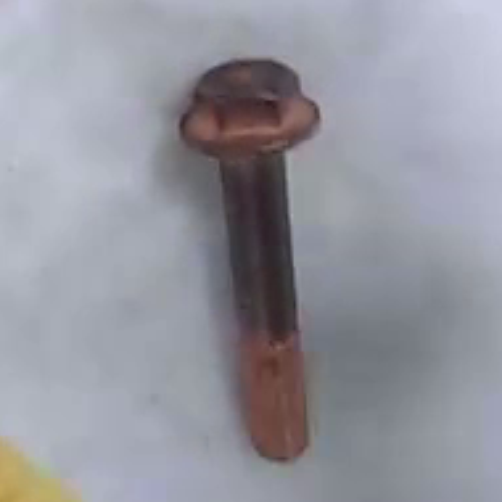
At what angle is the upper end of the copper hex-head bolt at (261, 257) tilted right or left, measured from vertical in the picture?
left by 6°

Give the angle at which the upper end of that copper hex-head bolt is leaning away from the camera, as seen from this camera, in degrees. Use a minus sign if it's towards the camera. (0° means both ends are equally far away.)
-34

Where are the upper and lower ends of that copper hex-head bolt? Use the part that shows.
(240, 59) and (283, 461)

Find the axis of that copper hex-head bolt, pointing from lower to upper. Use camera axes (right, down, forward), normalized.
[-0.08, -0.83, -0.55]

